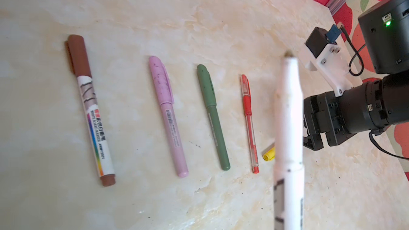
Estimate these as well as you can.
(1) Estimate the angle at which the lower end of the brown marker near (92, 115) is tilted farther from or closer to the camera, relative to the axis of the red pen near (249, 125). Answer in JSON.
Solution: {"direction": "closer", "degrees": 3}
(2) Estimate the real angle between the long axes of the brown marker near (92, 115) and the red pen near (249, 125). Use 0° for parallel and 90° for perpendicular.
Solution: 14 deg
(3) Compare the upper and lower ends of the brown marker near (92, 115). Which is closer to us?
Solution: lower
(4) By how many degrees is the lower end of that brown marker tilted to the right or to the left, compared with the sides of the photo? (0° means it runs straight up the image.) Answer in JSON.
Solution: {"direction": "right", "degrees": 14}
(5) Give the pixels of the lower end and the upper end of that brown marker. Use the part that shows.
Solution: (110, 185) and (72, 34)
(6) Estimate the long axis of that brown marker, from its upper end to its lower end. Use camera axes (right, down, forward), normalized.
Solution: x=0.27, y=0.87, z=-0.41
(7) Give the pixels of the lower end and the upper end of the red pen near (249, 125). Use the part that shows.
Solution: (256, 173) and (243, 74)
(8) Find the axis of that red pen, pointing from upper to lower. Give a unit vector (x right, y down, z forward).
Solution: x=0.03, y=0.89, z=-0.46
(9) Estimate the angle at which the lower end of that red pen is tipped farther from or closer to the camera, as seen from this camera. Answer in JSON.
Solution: {"direction": "closer", "degrees": 25}
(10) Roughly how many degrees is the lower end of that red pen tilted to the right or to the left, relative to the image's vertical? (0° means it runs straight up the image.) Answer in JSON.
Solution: {"direction": "right", "degrees": 7}
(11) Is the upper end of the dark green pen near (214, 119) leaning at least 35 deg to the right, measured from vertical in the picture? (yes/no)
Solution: no
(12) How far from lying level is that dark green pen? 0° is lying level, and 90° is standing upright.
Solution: 2 deg
